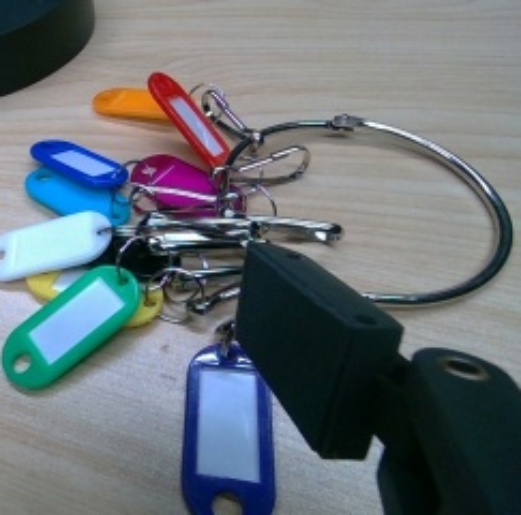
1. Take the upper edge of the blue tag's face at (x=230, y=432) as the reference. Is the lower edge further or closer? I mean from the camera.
closer
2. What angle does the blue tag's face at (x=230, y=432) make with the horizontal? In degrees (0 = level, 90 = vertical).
2 deg
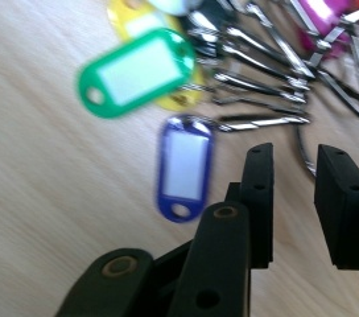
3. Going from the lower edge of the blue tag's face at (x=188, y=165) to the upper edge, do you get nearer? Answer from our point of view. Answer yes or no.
yes
